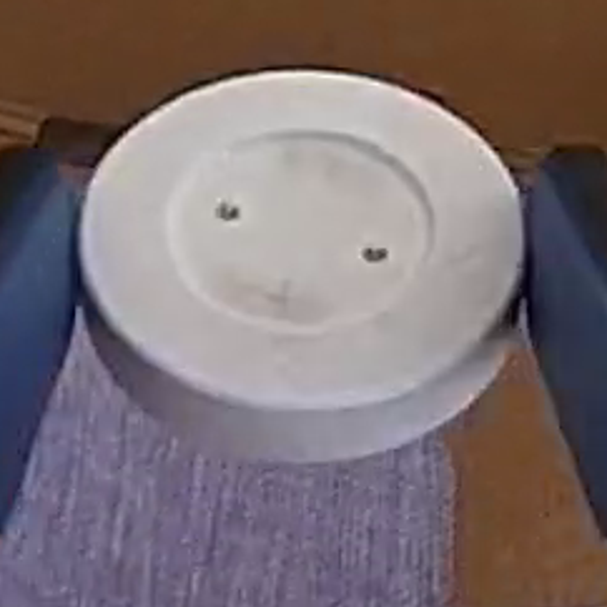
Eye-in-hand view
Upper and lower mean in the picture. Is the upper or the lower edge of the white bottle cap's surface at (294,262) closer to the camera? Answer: The lower edge
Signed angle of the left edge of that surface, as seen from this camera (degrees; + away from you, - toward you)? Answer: -4
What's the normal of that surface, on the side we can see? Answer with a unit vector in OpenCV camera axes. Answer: (0.06, -0.66, -0.75)
